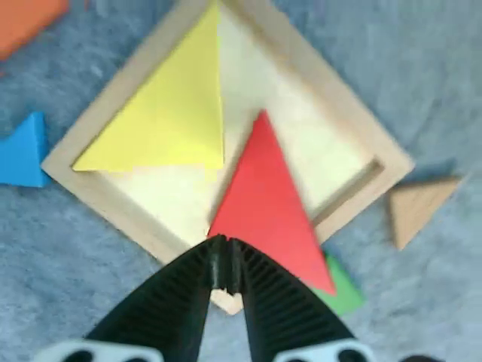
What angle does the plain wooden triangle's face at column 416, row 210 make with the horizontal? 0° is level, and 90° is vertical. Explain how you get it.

Normal (right, down, forward): x=-0.02, y=0.34, z=-0.94
Up: x=-0.01, y=0.34, z=-0.94
Result: 0°

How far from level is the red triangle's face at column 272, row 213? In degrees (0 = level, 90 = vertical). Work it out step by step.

Normal (right, down, forward): x=-0.07, y=0.36, z=-0.93
Up: x=-0.01, y=0.34, z=-0.94
Result: 3°

